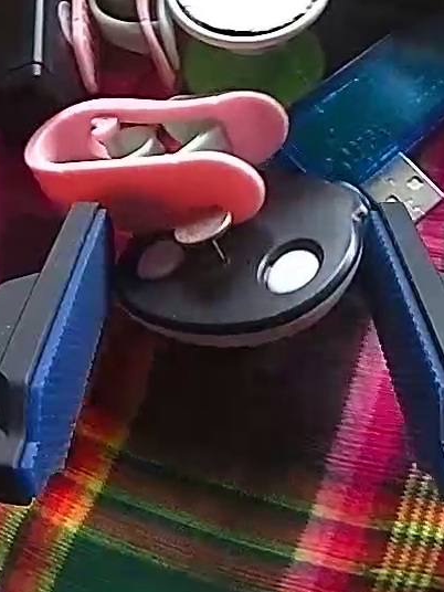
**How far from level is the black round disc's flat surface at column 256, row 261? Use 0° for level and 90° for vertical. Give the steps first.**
Normal (right, down, forward): [-0.22, -0.48, -0.85]
Up: [-0.09, -0.32, -0.94]
Result: 13 degrees

